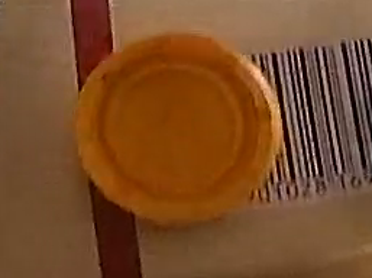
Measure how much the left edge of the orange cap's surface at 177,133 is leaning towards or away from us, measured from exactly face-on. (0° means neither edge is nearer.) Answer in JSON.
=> {"direction": "none", "degrees": 0}
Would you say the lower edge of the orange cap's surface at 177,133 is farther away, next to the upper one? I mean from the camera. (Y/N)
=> Y
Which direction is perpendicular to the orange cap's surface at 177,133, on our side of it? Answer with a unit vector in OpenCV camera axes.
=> (0.01, 0.21, -0.98)
